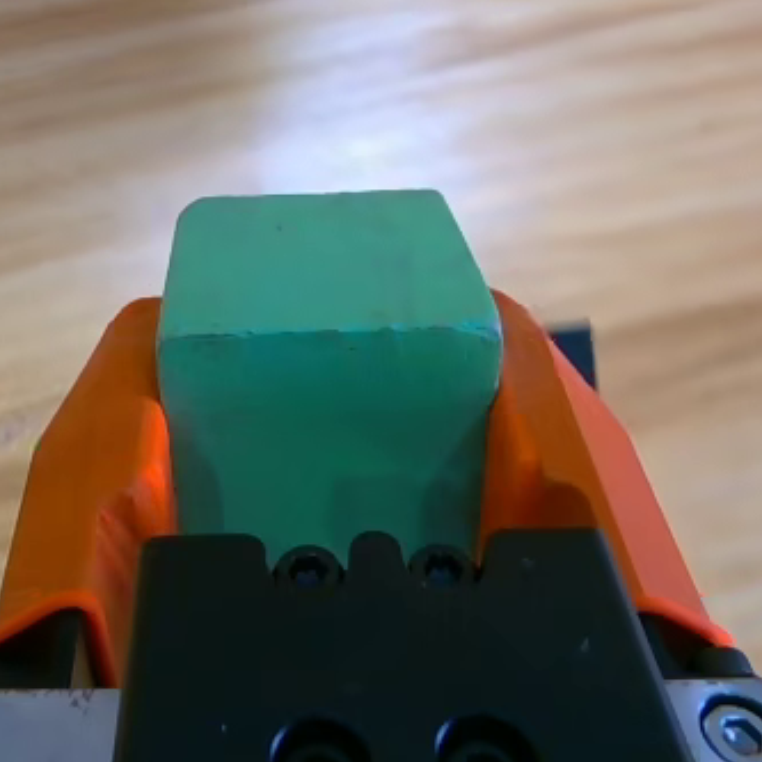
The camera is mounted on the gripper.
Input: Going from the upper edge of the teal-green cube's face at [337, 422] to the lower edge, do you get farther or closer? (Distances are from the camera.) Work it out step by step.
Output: Normal (right, down, forward): (0.11, 0.53, -0.84)
Result: Farther
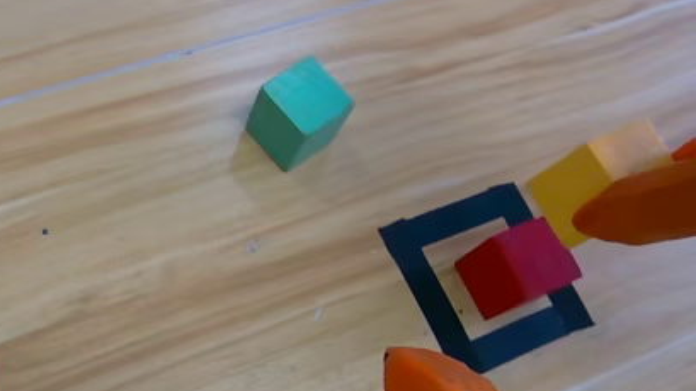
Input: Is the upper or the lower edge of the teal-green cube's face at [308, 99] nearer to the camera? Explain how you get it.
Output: Normal (right, down, forward): (0.34, -0.46, -0.82)
Result: Lower
